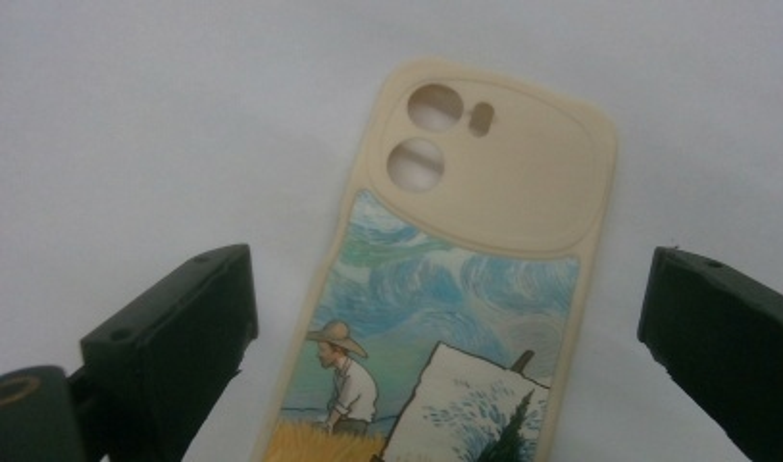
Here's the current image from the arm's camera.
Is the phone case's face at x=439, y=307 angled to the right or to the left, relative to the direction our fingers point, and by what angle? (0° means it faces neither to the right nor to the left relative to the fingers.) to the right by 3 degrees
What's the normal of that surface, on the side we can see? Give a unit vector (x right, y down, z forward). x=0.01, y=-0.21, z=-0.98
